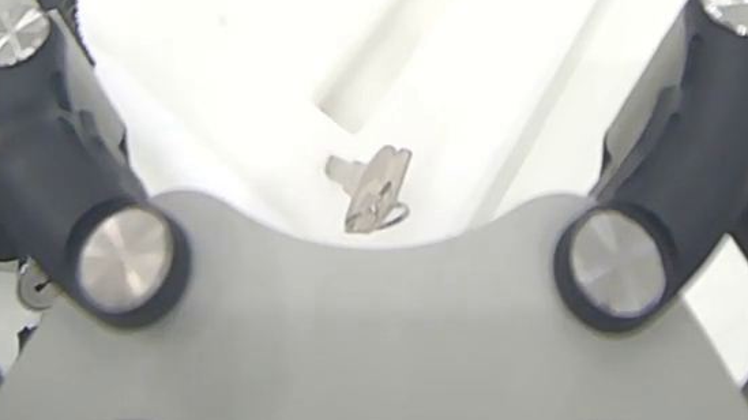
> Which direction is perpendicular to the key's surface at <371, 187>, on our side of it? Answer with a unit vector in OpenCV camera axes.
[-0.32, -0.33, -0.89]
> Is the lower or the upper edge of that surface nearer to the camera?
lower
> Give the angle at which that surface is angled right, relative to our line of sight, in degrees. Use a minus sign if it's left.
-20
